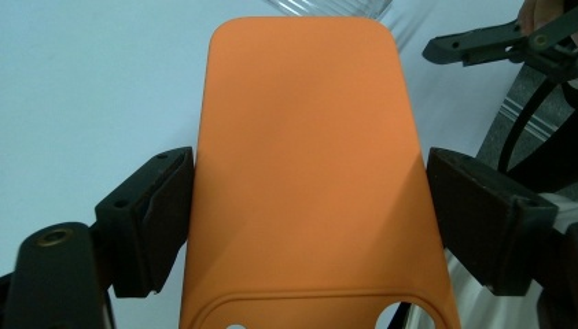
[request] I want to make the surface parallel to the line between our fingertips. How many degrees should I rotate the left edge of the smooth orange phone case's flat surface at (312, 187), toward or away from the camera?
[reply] turn it away from the camera by 1°
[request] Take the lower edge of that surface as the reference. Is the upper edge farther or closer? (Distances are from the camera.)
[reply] farther
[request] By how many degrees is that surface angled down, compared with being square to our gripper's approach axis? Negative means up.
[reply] -40
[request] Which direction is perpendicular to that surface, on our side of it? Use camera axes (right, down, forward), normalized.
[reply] x=0.01, y=-0.38, z=-0.93
